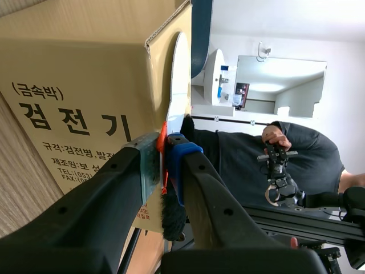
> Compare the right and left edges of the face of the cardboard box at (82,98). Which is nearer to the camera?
Right.
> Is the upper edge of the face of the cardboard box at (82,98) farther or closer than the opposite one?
Closer.
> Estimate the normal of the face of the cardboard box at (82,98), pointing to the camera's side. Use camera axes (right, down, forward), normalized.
(-0.22, 0.64, -0.73)
